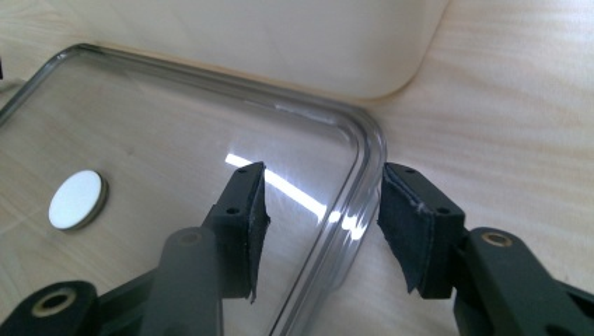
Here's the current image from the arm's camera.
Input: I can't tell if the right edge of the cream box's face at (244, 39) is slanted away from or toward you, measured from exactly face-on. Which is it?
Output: Toward
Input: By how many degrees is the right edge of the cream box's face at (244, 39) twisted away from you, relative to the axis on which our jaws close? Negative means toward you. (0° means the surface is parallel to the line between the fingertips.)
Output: -26
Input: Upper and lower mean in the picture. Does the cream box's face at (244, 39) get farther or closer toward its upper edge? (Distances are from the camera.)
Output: Closer
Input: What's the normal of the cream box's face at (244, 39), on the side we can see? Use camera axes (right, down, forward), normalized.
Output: (-0.44, 0.86, -0.25)
